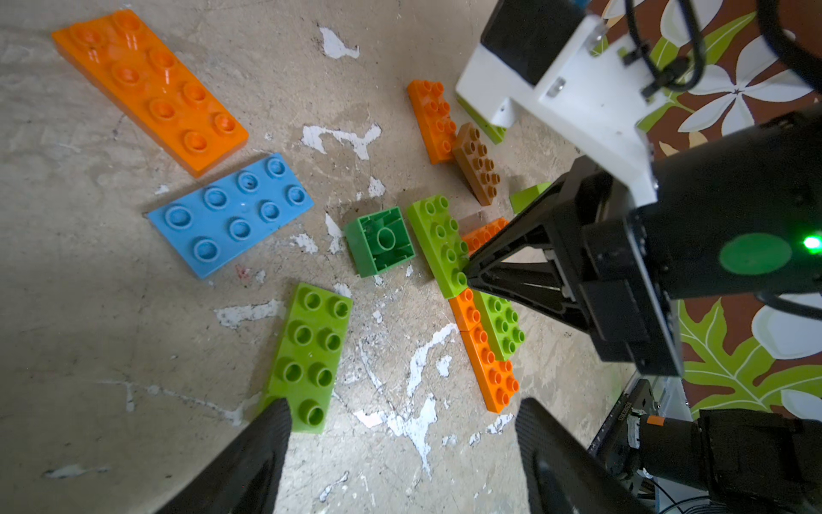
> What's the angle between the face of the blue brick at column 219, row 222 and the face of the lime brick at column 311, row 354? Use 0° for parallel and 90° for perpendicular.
1 degree
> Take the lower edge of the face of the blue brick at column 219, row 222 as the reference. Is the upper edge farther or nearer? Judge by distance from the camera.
farther
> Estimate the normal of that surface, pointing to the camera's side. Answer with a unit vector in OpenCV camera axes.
[0.61, -0.19, -0.77]
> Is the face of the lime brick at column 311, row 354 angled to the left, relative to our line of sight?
no
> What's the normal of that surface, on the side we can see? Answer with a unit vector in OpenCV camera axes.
[0.59, -0.20, -0.78]
